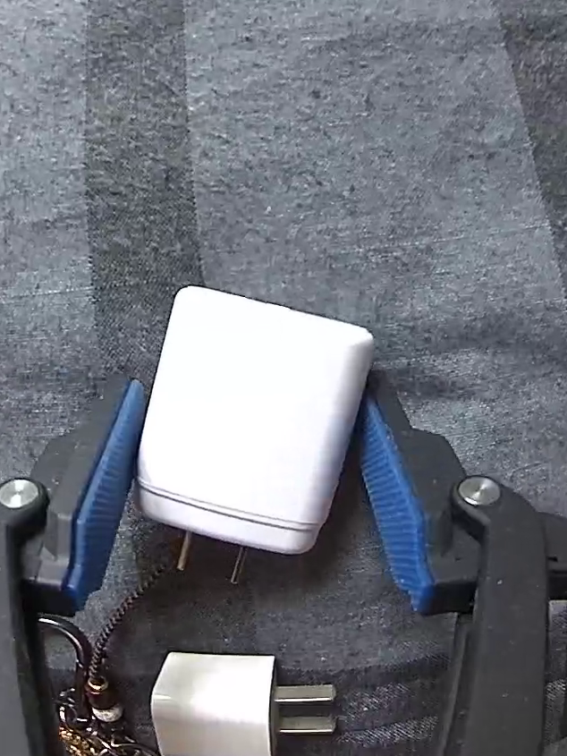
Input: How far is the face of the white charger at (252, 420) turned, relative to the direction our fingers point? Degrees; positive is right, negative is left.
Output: -5
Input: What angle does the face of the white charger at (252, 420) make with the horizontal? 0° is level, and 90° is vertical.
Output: 2 degrees
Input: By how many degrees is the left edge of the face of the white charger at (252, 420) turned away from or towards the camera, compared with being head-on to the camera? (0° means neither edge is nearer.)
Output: 4 degrees away
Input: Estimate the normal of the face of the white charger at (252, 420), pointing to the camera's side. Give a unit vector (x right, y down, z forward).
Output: [-0.01, 0.06, -1.00]
